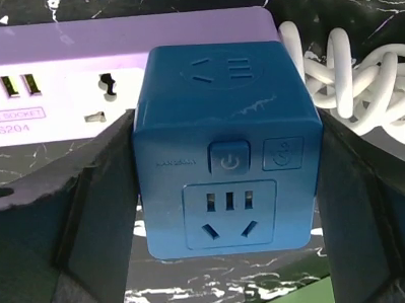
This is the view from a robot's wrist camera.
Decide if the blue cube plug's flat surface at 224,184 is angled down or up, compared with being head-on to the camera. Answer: Down
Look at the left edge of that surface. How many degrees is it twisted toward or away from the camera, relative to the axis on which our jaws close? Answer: Toward by 7 degrees
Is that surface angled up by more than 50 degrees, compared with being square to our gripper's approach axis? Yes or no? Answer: No
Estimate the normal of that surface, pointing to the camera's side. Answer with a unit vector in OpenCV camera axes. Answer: x=0.06, y=0.58, z=-0.81
